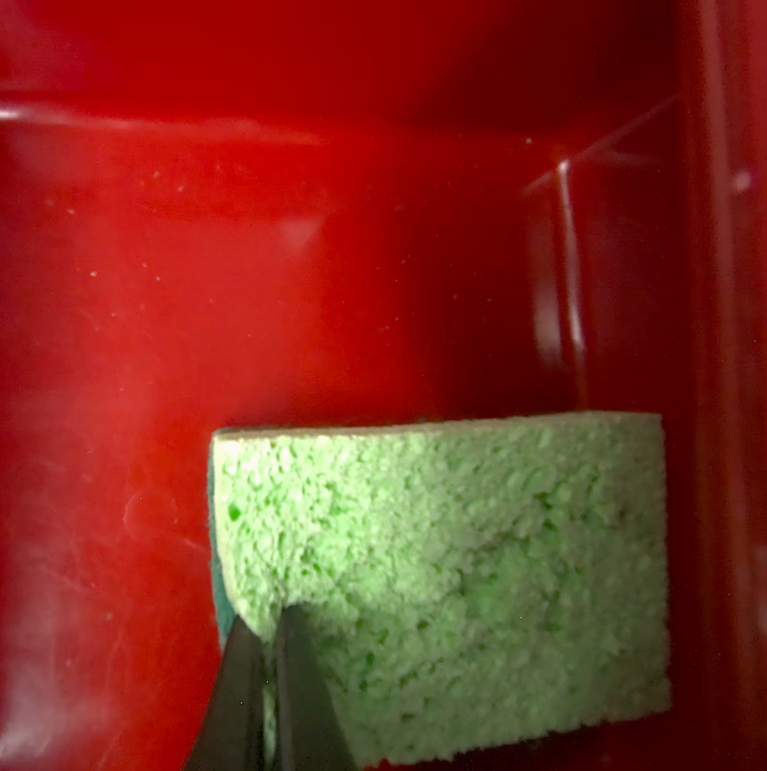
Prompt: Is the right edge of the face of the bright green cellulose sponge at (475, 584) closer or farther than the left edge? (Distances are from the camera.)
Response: farther

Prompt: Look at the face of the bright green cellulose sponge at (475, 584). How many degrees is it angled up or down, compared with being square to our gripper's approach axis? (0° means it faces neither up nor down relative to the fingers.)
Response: 30° up

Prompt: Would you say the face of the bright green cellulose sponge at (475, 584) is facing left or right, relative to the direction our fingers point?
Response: right

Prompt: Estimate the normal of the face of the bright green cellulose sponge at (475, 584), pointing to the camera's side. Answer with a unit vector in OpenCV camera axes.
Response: (0.44, -0.05, -0.90)

